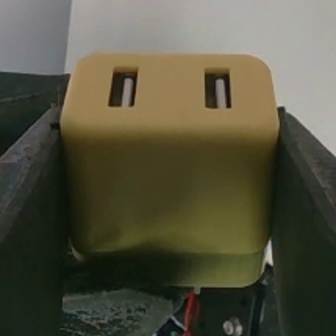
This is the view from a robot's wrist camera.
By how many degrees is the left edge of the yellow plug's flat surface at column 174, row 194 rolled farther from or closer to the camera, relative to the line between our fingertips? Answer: 2 degrees farther
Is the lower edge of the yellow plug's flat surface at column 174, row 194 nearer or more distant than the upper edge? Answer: more distant
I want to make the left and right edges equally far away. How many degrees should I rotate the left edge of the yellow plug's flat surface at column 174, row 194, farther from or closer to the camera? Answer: turn it 2 degrees closer to the camera
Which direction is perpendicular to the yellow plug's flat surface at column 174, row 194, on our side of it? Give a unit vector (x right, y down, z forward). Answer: (-0.04, 0.61, -0.79)
